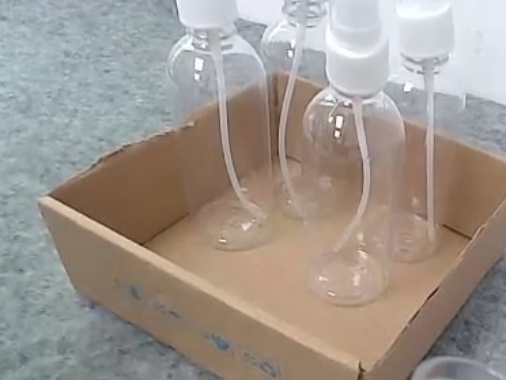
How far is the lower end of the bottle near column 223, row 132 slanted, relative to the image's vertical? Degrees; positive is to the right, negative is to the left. 5
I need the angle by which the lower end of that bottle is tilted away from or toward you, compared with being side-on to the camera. 39° away.
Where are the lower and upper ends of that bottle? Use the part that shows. column 233, row 249 and column 211, row 0
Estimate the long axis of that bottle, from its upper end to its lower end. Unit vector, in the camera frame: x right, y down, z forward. x=0.01, y=0.74, z=0.67
